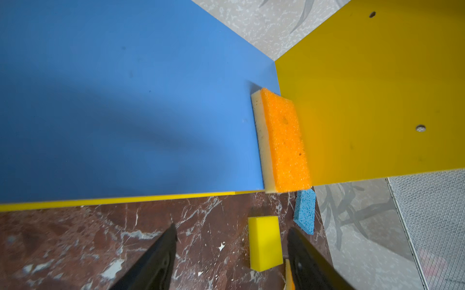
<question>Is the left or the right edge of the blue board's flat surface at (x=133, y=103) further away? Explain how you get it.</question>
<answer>Normal (right, down, forward): [0.63, -0.27, -0.73]
Result: The right edge.</answer>
